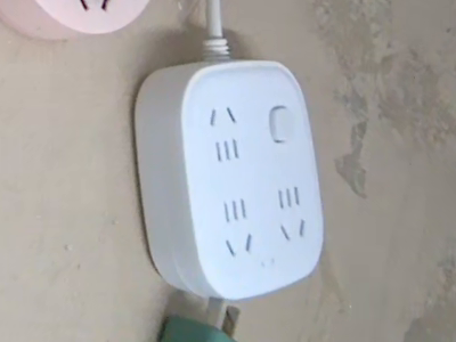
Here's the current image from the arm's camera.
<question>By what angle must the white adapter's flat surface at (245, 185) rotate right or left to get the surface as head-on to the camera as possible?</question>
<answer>turn it 56 deg left</answer>
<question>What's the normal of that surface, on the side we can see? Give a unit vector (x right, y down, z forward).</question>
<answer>(0.82, 0.00, -0.57)</answer>
